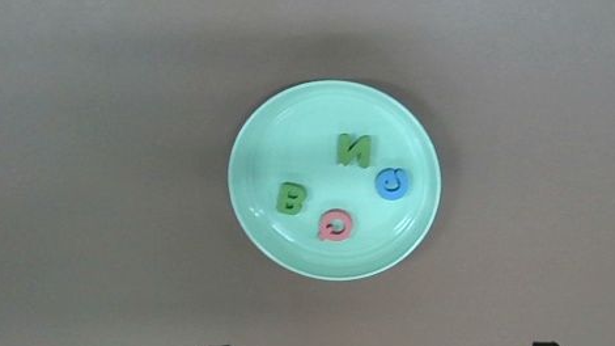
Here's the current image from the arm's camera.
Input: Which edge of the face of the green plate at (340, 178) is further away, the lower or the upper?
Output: lower
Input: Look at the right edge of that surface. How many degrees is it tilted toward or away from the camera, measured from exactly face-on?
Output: toward by 7°
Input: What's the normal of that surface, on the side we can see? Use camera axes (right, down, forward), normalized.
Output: [-0.18, 0.30, -0.94]
